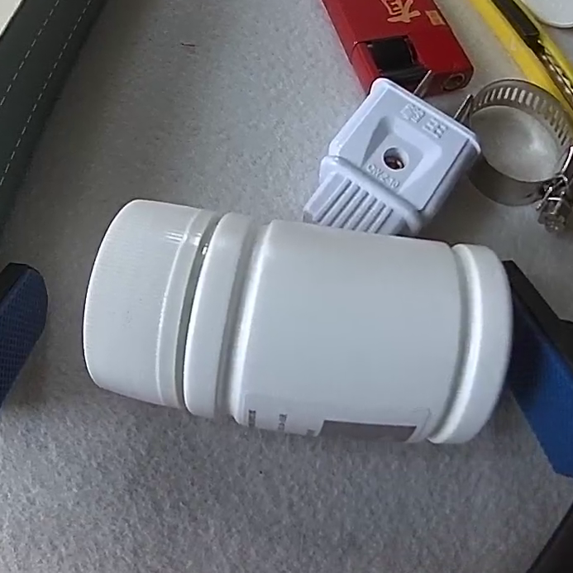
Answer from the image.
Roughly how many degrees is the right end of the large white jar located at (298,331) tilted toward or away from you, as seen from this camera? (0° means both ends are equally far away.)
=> 0°
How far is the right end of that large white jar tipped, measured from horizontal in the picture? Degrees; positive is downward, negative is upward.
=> 9
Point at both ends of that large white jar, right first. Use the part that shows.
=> (511,352) and (87,285)
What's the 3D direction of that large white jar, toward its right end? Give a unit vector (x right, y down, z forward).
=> [0.99, 0.17, -0.04]
